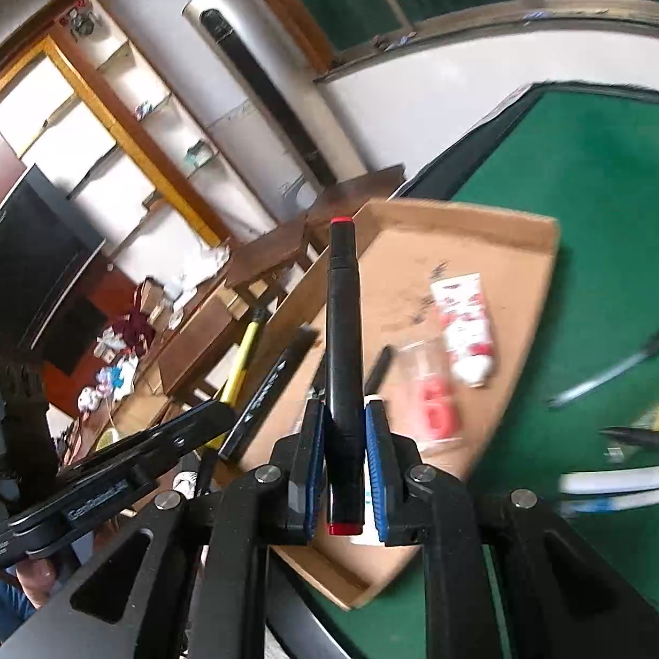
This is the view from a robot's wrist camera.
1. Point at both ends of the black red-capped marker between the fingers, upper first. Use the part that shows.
column 342, row 217 and column 346, row 536
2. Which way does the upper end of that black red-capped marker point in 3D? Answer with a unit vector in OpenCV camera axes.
[0.01, -0.90, 0.44]
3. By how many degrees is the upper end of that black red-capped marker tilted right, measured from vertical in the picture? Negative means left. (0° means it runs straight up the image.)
-1
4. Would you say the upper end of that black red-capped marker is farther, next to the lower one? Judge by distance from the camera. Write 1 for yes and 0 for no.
1
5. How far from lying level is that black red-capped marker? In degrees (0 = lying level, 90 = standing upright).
12°
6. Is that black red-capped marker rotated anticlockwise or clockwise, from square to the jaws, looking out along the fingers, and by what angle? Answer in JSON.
{"direction": "anticlockwise", "degrees": 1}
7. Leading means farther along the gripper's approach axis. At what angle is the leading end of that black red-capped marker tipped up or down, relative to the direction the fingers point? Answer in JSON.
{"direction": "up", "degrees": 48}
